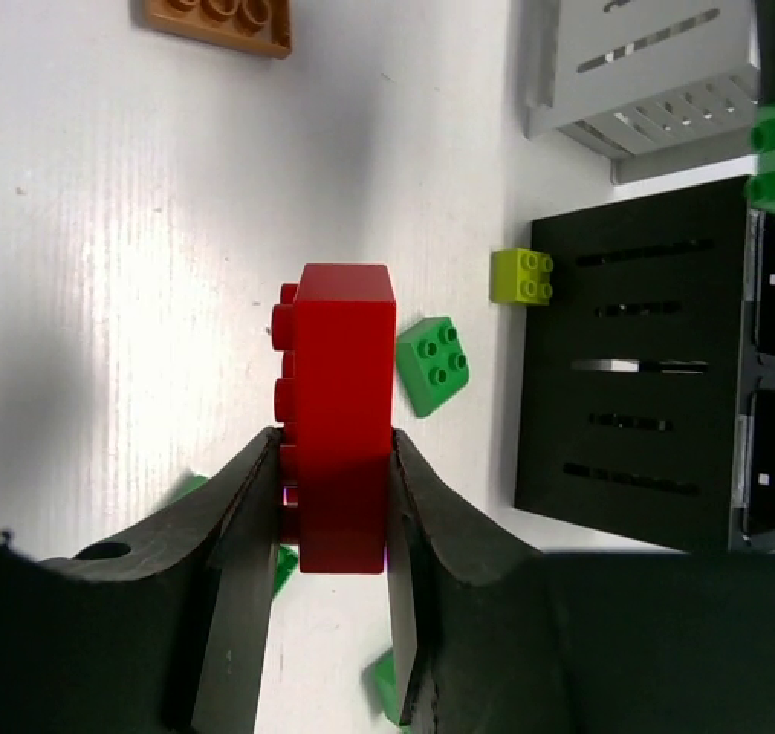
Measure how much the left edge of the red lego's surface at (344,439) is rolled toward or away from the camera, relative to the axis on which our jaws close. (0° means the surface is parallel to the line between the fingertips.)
2 degrees toward
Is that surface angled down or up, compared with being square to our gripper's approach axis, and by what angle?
29 degrees up
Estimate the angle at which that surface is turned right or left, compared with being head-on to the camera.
0 degrees
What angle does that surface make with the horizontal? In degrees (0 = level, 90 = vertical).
40 degrees
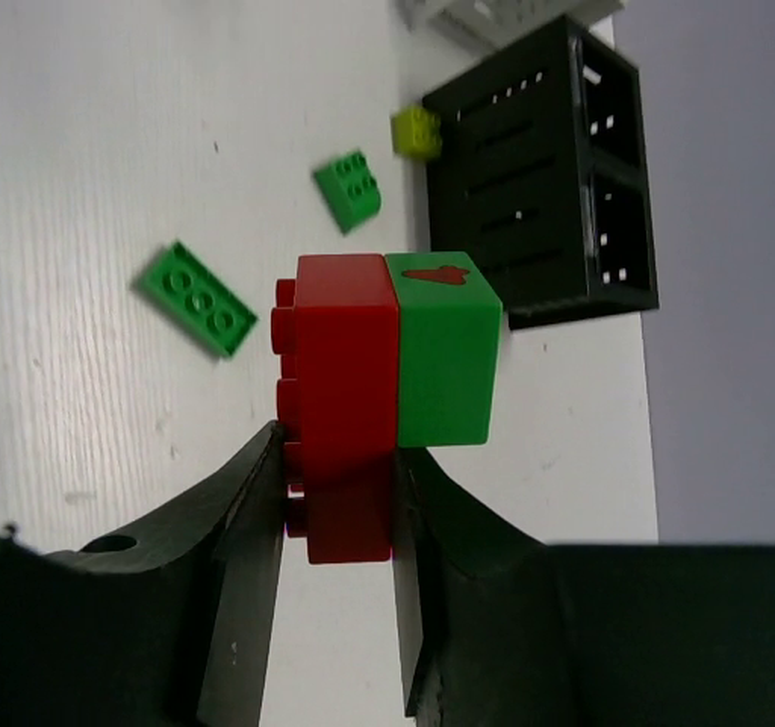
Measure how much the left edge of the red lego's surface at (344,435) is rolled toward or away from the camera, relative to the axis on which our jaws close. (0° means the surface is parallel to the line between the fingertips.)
2 degrees toward
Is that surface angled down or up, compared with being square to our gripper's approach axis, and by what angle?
22 degrees up
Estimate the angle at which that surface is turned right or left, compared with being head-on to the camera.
0 degrees
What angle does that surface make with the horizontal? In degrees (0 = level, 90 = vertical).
50 degrees
